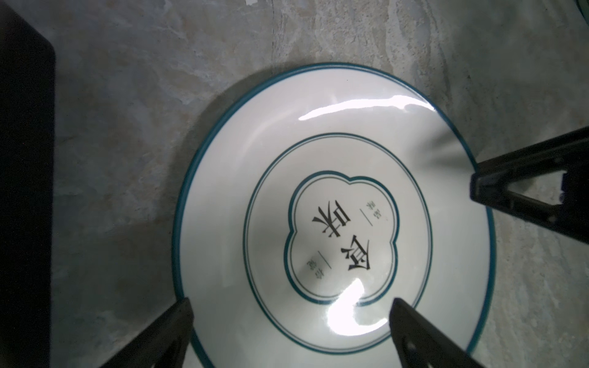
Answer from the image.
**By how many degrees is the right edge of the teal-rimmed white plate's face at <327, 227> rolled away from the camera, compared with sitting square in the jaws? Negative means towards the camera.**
11

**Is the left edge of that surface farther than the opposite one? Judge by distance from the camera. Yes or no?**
No.

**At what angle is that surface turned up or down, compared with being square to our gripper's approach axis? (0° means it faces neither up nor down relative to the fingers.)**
31 deg up.

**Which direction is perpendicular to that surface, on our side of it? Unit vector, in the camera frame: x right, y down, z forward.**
[0.22, -0.09, -0.97]

